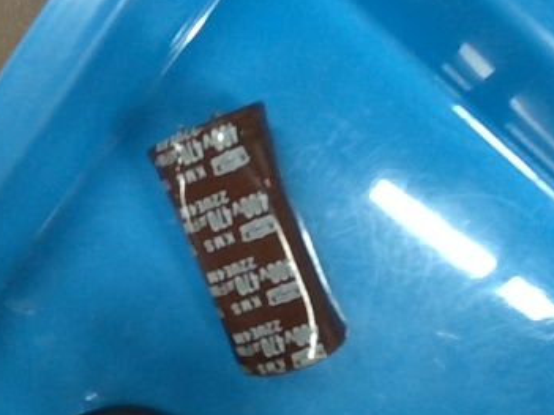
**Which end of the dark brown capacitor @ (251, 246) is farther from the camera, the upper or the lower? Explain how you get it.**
Ends: upper (206, 121); lower (296, 369)
Axis, lower to upper (right, down, forward): (-0.33, -0.93, -0.16)
Result: Lower

